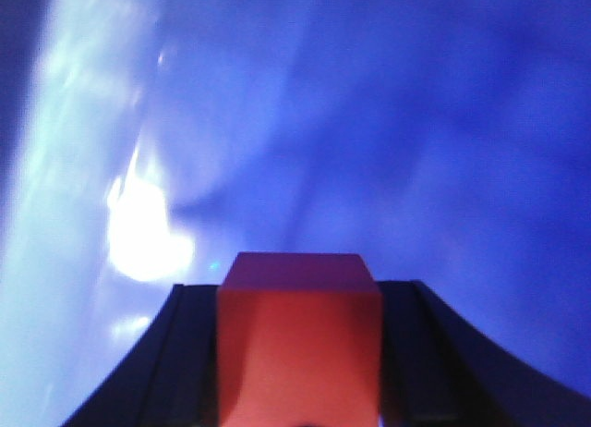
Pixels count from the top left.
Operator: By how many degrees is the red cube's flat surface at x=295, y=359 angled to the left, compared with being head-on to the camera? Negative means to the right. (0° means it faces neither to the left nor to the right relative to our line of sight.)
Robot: -1
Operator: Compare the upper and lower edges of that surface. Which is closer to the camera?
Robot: upper
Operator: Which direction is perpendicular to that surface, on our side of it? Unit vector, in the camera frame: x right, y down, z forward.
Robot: (0.02, 0.18, -0.98)
